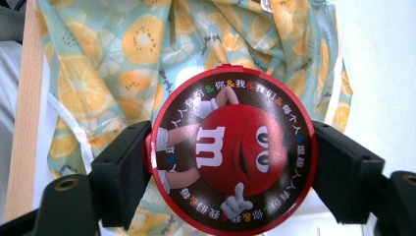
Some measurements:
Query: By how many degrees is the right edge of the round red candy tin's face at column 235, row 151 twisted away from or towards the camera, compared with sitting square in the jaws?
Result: 1° away from the camera
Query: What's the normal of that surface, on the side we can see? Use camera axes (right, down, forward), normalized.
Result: x=0.03, y=0.00, z=-1.00
